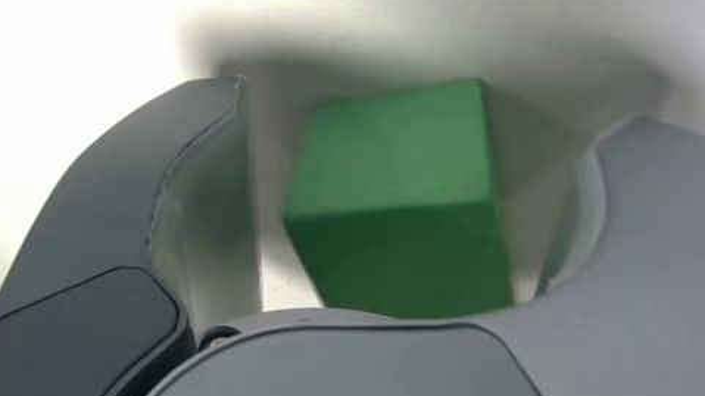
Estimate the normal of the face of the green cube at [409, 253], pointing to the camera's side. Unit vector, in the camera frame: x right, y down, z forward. [-0.10, 0.64, -0.76]
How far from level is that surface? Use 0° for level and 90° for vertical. 4 degrees
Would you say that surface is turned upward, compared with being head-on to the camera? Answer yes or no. No
